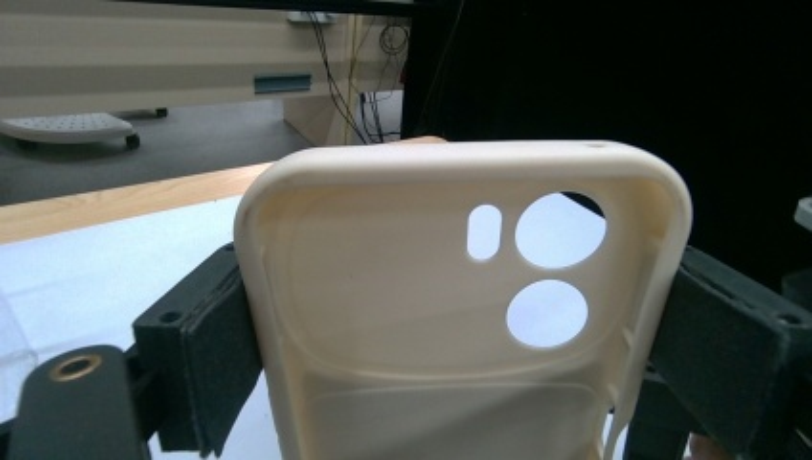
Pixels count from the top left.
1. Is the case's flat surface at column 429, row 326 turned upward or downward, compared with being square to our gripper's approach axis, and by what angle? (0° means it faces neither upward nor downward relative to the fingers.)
Downward by 4 degrees
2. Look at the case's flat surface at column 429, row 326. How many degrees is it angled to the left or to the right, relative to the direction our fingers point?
To the right by 3 degrees
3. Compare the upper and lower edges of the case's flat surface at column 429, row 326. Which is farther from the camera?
The lower edge
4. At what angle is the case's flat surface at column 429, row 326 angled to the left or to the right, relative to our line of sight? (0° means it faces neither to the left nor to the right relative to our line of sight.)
To the right by 6 degrees
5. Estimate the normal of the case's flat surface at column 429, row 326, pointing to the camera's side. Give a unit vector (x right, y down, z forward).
(0.04, 0.36, -0.93)
